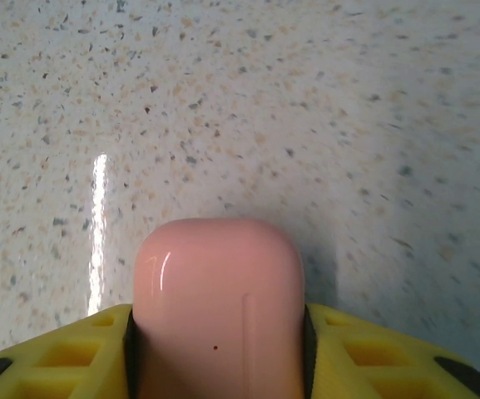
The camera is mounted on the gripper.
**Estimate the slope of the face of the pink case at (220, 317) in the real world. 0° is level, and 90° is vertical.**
3°.

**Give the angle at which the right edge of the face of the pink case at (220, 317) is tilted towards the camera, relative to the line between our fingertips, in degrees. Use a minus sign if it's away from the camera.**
3

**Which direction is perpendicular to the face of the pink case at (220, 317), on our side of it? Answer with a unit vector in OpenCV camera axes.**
x=0.01, y=-0.06, z=-1.00

